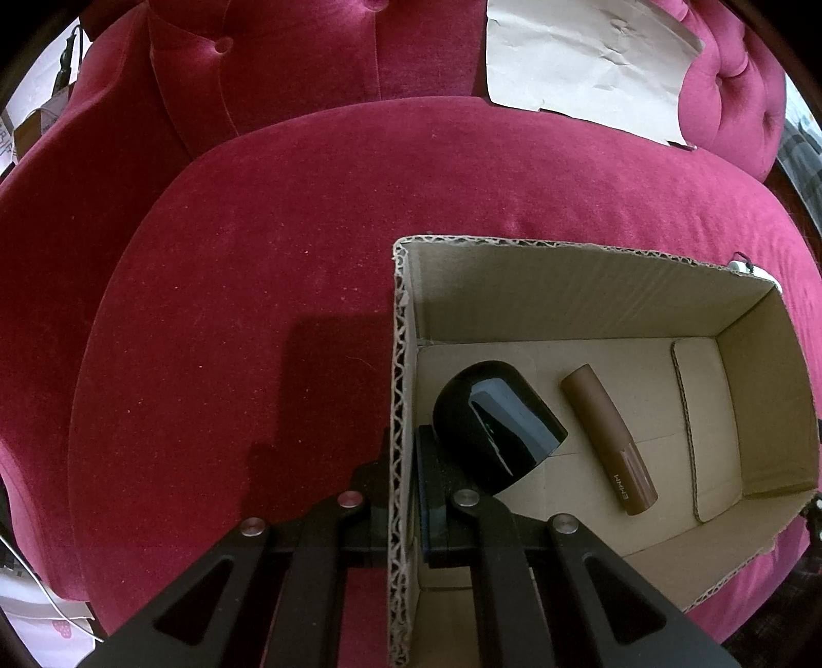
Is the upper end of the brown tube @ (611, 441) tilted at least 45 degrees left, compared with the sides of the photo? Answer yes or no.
No.
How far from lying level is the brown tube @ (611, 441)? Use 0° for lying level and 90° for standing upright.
0 degrees.
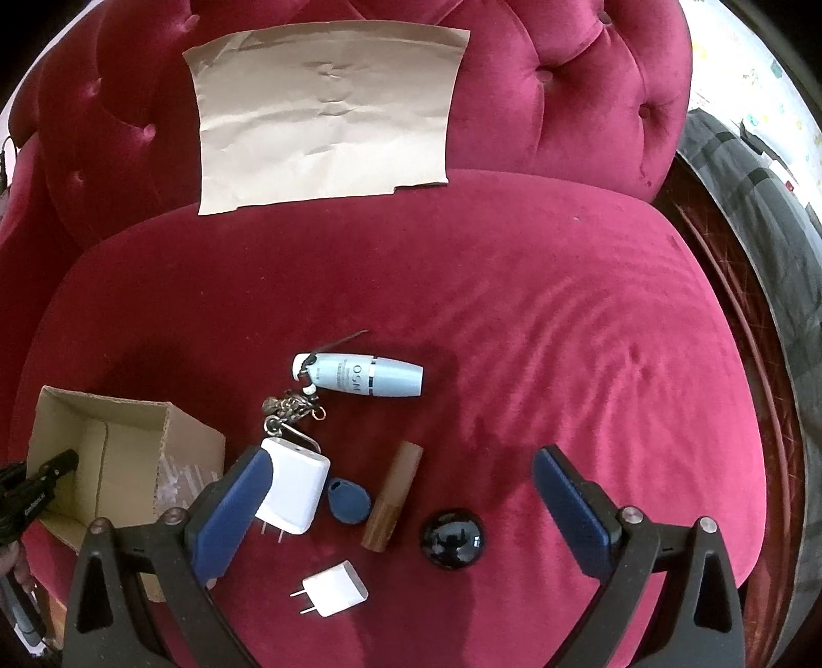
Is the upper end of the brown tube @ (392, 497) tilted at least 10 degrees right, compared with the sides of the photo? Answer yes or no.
Yes.
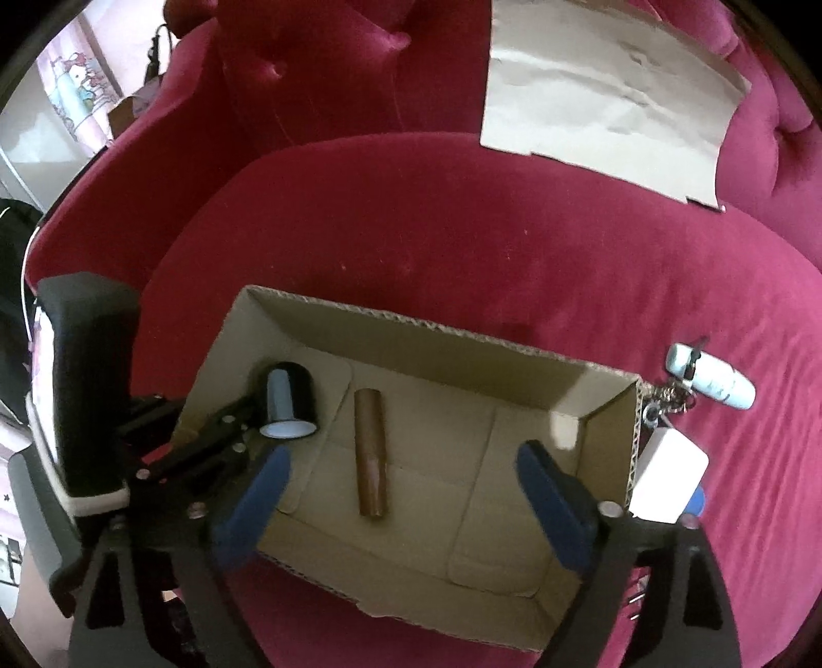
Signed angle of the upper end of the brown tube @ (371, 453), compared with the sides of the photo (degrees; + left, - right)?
3
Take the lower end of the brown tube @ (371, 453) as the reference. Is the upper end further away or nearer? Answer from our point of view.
Further away.
